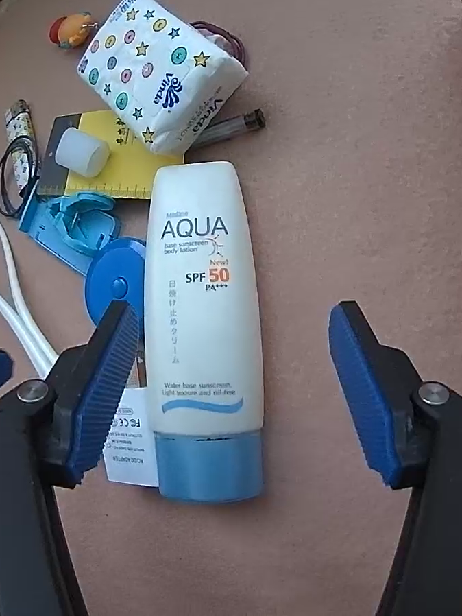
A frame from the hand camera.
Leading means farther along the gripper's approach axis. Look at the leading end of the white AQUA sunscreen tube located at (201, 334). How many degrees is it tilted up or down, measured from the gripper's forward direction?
up by 56°
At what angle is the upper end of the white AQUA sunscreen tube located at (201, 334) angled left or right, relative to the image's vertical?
left by 1°
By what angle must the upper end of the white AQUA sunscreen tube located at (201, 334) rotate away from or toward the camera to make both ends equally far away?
turn it toward the camera by 2°
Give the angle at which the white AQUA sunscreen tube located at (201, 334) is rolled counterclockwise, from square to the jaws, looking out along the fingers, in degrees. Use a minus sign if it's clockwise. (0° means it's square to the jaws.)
2
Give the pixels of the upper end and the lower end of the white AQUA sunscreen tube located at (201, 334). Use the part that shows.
(200, 162) and (207, 503)
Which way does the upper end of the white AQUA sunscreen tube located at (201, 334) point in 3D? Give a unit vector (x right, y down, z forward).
(-0.03, -1.00, 0.08)
